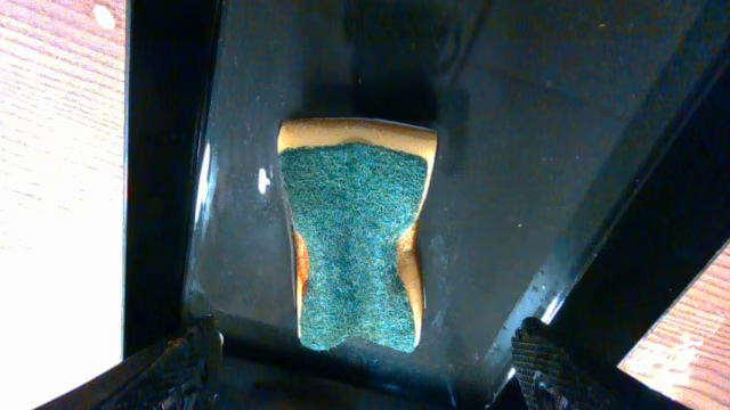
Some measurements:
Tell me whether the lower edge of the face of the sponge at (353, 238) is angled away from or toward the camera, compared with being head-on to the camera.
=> Away from the camera.
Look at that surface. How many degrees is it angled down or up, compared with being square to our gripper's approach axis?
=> 4 degrees up.
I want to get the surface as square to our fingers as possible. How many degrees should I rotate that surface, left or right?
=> Turn it 4 degrees right.
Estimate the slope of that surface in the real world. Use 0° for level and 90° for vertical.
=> 4 degrees.
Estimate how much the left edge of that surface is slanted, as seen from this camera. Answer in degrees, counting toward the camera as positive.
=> -8
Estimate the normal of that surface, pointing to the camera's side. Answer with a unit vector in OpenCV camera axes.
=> x=-0.09, y=0.37, z=-0.92
